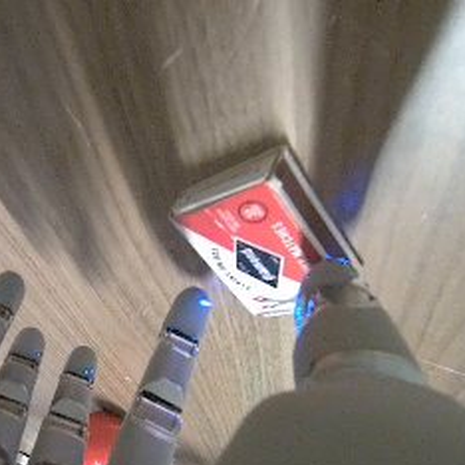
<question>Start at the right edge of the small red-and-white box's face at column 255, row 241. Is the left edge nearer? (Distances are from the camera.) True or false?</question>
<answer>False</answer>
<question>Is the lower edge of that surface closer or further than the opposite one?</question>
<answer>Further</answer>
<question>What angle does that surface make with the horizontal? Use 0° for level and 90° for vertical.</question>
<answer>5°</answer>
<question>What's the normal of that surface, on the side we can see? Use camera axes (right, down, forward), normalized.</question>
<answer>(-0.28, 0.72, -0.64)</answer>
